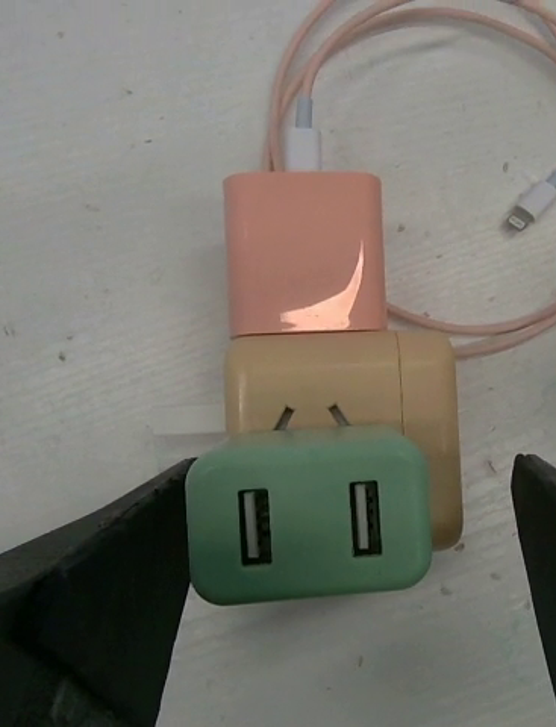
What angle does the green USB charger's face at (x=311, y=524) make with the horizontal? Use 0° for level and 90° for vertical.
3°
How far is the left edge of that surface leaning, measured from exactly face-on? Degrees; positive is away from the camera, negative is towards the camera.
1
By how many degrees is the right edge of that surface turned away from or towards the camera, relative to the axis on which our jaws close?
away from the camera by 6°
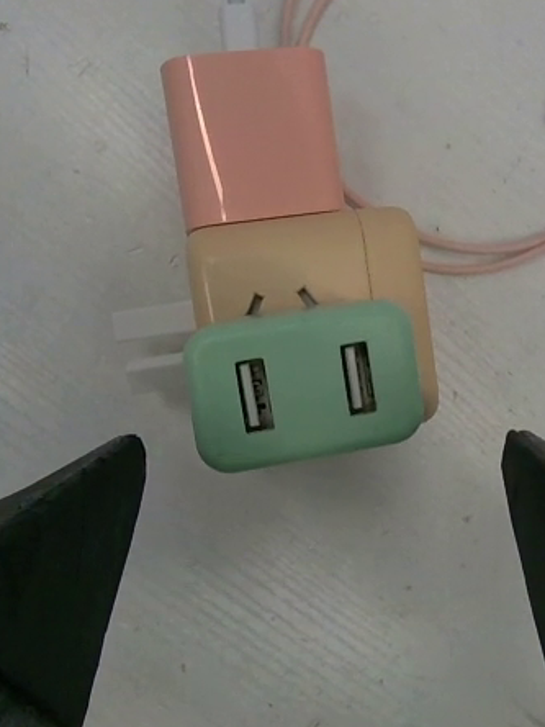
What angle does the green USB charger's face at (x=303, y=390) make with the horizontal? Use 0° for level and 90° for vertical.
1°
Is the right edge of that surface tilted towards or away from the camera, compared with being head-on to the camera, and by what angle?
away from the camera by 4°
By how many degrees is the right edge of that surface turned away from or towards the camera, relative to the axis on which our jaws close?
away from the camera by 8°
